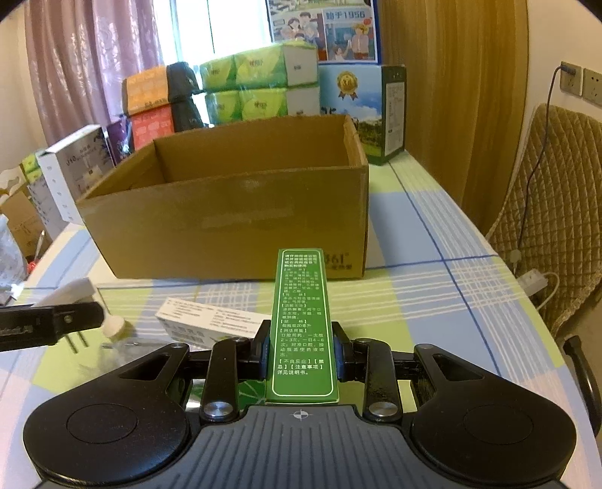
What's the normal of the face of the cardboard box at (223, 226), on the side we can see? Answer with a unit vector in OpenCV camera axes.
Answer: [-0.06, 0.63, -0.77]
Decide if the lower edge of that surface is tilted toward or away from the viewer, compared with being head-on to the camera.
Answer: Away from the viewer
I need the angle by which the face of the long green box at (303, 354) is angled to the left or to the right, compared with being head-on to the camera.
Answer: To the left by 3 degrees
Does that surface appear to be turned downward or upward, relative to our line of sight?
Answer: Upward
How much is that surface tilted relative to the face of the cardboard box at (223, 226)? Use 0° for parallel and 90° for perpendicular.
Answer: 83 degrees
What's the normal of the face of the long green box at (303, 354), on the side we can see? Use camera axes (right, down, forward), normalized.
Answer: [-0.05, -0.85, -0.53]
